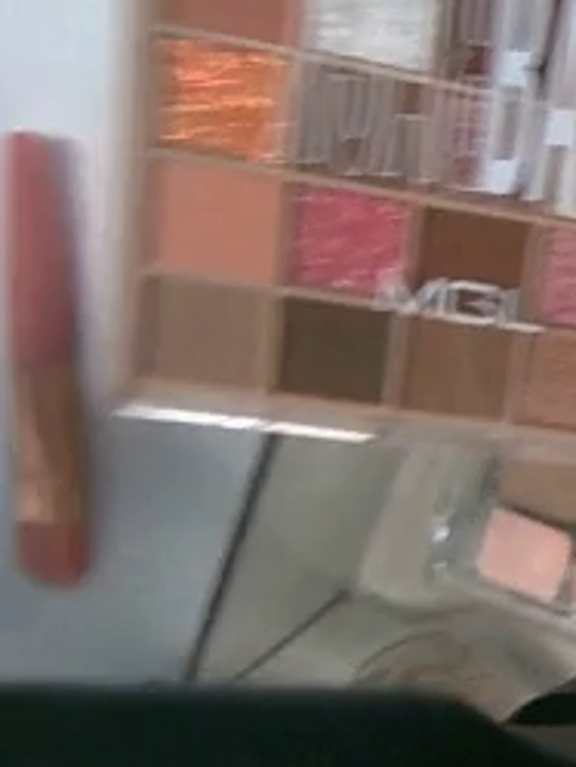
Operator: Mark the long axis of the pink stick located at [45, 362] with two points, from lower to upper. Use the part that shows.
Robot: [55, 589] and [36, 133]
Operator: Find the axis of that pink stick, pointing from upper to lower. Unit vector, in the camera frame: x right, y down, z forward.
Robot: x=-0.02, y=0.93, z=0.38
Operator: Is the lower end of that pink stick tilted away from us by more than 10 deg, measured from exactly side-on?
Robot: Yes
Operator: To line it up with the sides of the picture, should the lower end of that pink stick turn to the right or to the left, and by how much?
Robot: Turn it 2 deg left
